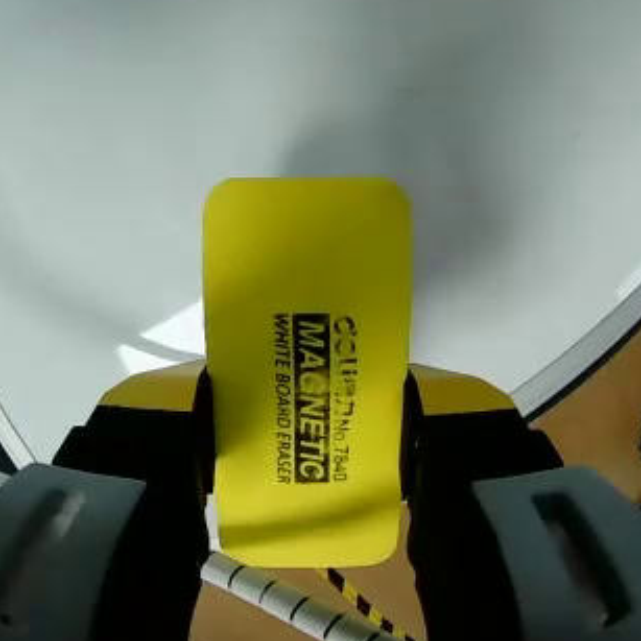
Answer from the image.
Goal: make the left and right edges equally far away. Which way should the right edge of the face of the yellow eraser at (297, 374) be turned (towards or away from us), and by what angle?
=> 0 degrees.
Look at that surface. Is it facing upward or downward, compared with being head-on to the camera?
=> Down.
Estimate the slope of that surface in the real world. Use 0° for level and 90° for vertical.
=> 4 degrees.
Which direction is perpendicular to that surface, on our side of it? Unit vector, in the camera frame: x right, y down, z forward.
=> [0.05, 0.17, -0.98]
